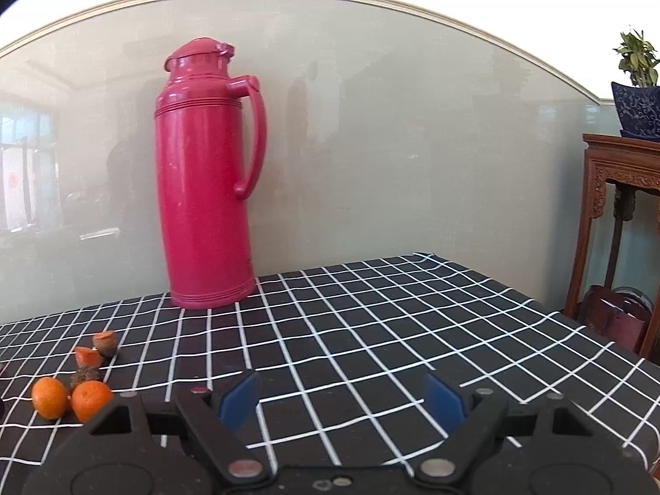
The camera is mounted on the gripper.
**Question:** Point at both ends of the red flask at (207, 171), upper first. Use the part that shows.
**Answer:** (216, 37) and (215, 307)

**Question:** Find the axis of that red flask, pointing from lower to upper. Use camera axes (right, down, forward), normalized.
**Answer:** x=0.01, y=-0.99, z=-0.17

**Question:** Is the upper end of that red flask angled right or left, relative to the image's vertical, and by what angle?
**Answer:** 0°

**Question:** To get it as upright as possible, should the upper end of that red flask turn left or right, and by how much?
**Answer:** turn it left by 4°

